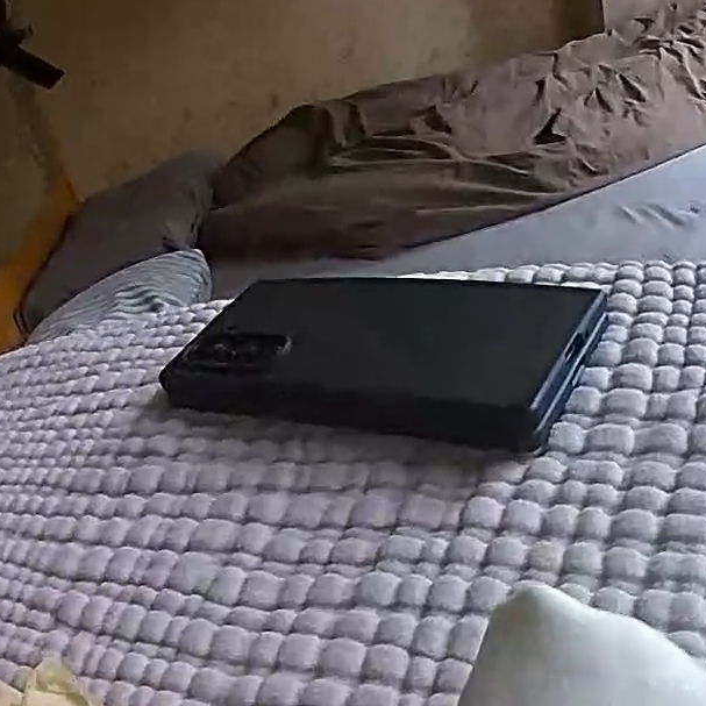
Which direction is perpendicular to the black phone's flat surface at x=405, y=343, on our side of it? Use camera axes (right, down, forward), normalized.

(-0.32, -0.79, -0.53)

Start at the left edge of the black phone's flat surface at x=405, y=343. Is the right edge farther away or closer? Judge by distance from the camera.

Closer

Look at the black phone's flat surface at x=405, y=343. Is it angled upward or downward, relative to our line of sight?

Up

